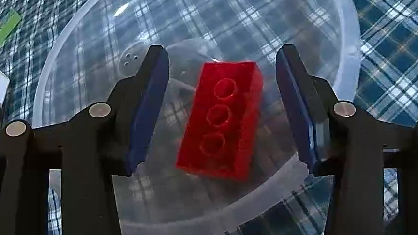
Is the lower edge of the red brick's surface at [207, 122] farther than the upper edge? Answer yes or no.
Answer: no
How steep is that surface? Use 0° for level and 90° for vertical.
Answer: 3 degrees
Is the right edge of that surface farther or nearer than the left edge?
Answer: nearer
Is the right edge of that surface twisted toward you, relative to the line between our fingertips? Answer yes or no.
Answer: yes
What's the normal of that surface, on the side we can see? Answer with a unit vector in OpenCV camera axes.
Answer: (-0.38, -0.34, -0.86)
